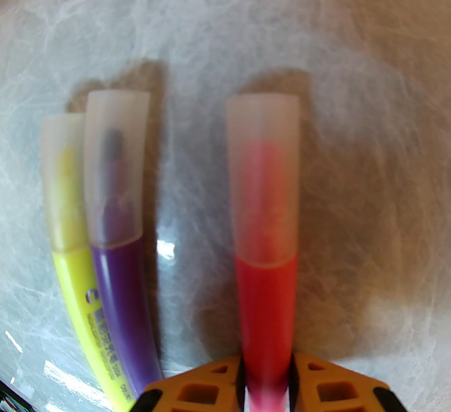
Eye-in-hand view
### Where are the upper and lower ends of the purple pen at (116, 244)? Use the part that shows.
(116, 89) and (151, 394)

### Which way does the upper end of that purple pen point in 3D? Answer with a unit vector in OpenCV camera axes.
[0.04, -0.97, -0.24]

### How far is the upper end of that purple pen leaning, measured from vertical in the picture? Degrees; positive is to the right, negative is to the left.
-6

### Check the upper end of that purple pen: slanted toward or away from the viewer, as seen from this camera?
Toward

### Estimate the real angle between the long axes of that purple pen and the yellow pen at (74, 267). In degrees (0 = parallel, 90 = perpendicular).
2°

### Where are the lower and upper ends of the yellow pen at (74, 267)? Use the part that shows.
(128, 411) and (63, 114)

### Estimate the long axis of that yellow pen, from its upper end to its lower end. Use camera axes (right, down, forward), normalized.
[-0.05, 0.96, 0.27]

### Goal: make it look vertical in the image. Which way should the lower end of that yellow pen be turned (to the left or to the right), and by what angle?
Turn it left by 12°

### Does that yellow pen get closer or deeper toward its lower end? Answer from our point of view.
Deeper

